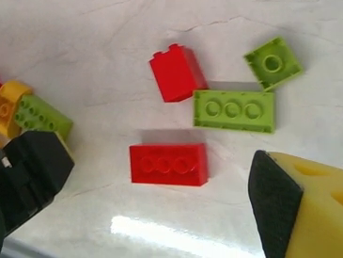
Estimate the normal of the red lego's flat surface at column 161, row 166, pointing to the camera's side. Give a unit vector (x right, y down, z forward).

x=-0.37, y=0.08, z=-0.93

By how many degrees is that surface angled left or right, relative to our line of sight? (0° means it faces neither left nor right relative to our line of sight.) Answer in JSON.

{"direction": "left", "degrees": 23}

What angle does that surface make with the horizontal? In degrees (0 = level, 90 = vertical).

2°

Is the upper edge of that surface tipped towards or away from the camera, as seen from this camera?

towards

